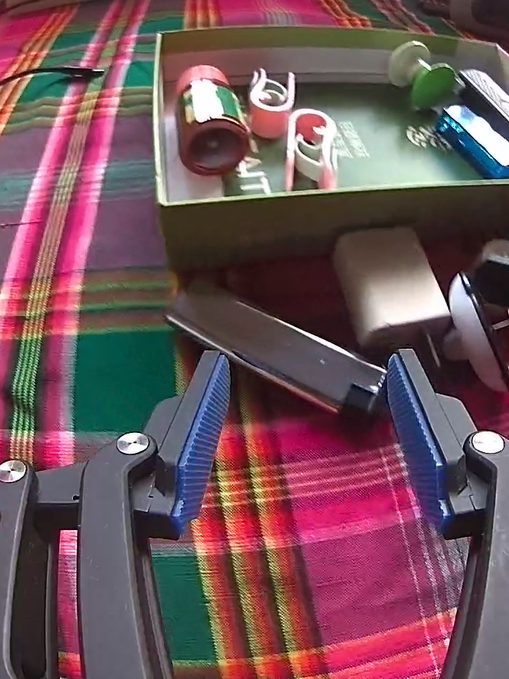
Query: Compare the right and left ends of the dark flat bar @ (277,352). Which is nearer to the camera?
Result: The right end
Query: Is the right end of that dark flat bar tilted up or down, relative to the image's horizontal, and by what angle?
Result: Down by 27°
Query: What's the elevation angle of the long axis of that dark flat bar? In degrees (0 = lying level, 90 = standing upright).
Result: 0°
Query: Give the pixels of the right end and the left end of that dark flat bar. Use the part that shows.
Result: (382,403) and (174,297)
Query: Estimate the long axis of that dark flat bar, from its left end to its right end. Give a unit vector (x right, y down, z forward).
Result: x=0.87, y=0.46, z=-0.19
